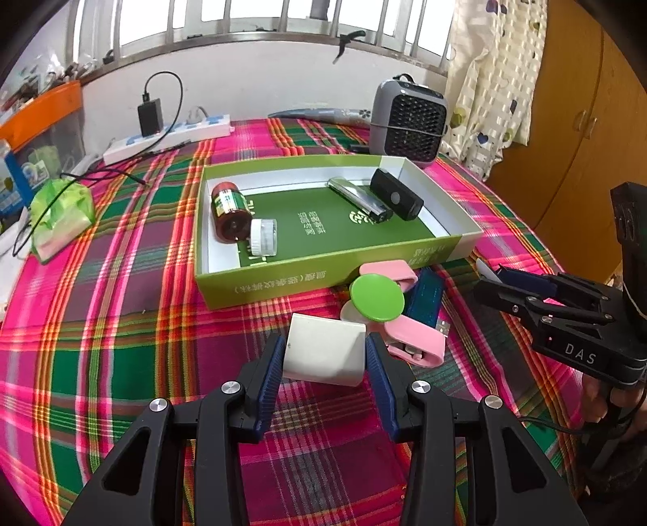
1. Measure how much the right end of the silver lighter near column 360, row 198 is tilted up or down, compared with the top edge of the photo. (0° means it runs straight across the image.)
34° down
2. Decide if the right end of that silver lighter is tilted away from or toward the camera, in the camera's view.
Toward
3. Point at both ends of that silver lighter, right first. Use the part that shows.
column 390, row 219 and column 329, row 178
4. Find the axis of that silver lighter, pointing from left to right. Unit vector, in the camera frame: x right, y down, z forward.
x=0.65, y=0.61, z=-0.45
